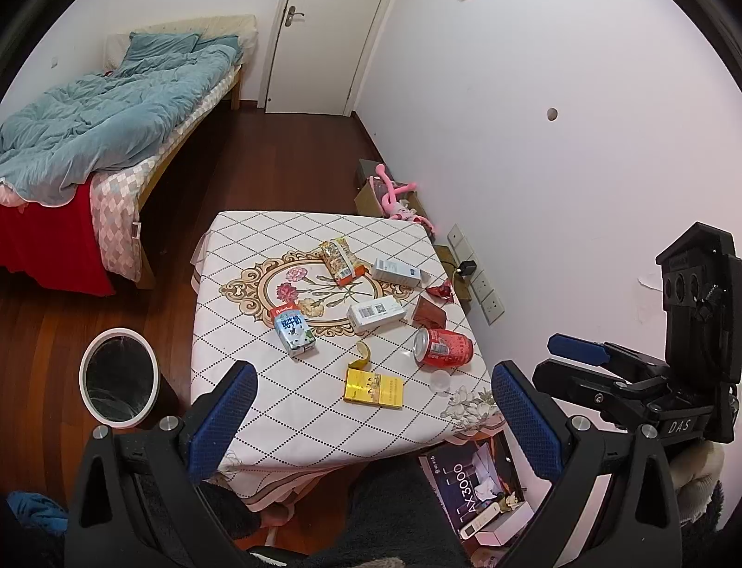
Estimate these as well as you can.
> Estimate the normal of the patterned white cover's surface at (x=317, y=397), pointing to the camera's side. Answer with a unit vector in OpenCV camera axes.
(0.29, -0.61, -0.74)
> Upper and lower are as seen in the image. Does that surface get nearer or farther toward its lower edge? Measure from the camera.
Nearer
